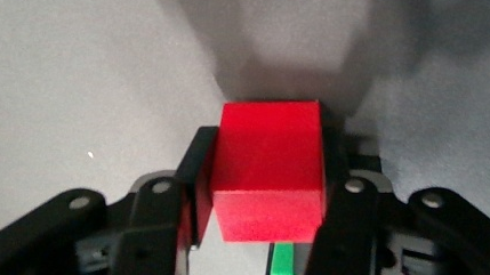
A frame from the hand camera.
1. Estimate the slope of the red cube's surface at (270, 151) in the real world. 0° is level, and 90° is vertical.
88 deg
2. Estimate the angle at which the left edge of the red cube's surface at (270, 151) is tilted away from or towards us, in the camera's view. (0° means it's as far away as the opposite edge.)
away from us by 4 deg
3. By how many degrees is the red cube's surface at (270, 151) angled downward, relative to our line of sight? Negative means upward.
-30
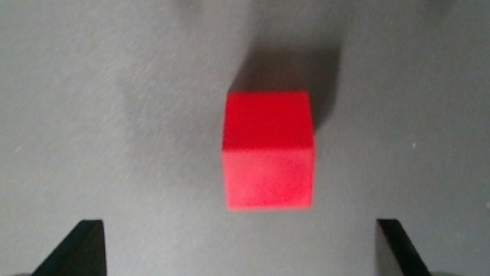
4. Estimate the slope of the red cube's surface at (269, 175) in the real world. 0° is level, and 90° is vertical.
2 deg
